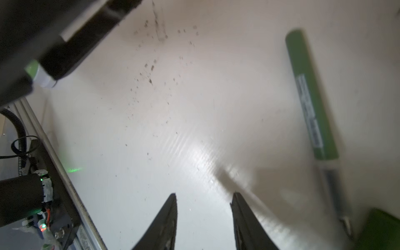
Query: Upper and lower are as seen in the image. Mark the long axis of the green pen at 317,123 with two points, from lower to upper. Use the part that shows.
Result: 347,238 and 292,30
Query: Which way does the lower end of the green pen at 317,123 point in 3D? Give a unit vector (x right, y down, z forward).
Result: (0.19, 0.98, -0.09)
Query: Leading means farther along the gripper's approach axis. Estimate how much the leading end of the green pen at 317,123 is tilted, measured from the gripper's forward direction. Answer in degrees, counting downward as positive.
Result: -57
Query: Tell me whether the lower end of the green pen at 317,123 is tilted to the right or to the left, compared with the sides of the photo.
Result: right
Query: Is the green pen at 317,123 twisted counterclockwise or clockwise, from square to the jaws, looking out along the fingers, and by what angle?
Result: CCW by 13 deg
